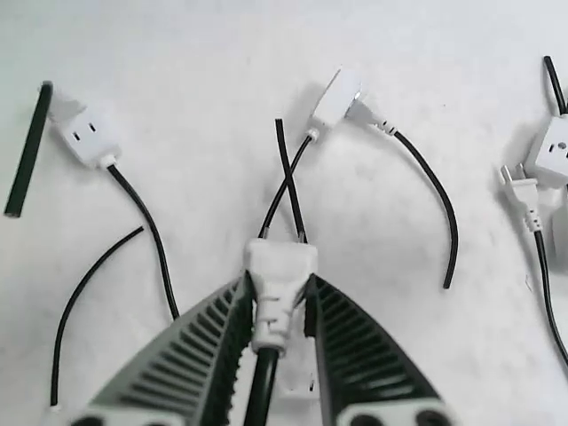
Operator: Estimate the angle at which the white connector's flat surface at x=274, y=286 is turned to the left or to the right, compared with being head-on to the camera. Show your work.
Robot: Normal (right, down, forward): [0.07, -0.61, -0.79]
Result: Right by 3°.
